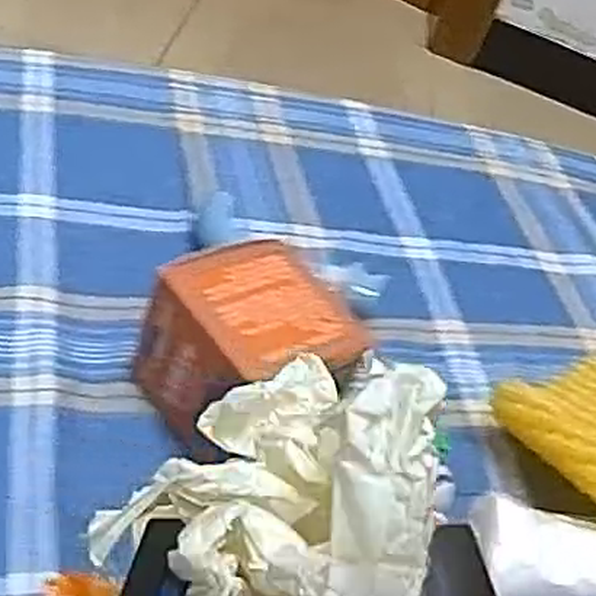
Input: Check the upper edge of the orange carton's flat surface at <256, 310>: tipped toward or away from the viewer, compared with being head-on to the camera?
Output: away
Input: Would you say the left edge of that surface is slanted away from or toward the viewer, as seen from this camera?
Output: toward
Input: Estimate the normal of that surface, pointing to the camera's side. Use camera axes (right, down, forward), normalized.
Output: [0.31, -0.69, -0.65]
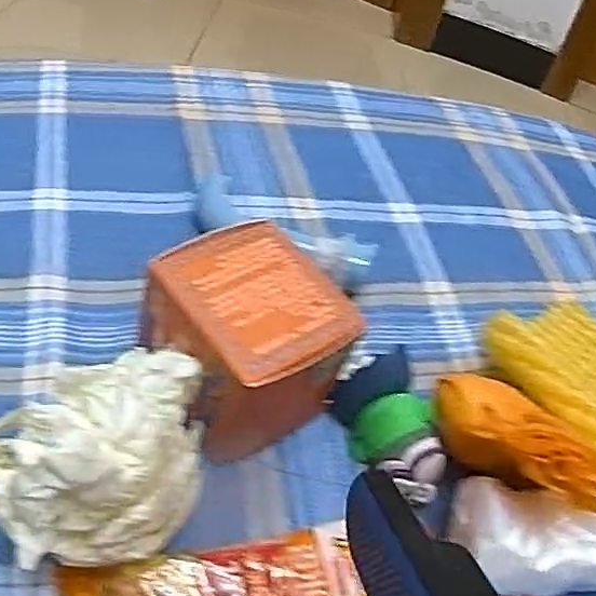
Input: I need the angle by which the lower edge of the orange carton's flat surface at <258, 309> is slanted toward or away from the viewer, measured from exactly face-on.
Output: 39 degrees toward
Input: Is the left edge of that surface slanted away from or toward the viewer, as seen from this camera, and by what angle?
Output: 17 degrees toward
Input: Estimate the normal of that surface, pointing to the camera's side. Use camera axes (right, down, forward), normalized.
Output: [0.27, -0.63, -0.73]
